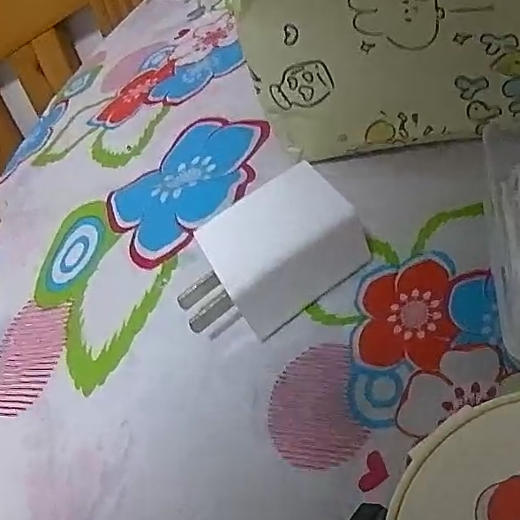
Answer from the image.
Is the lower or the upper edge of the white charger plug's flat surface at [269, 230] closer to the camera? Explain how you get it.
Normal (right, down, forward): (-0.36, -0.64, -0.68)
Result: Lower.
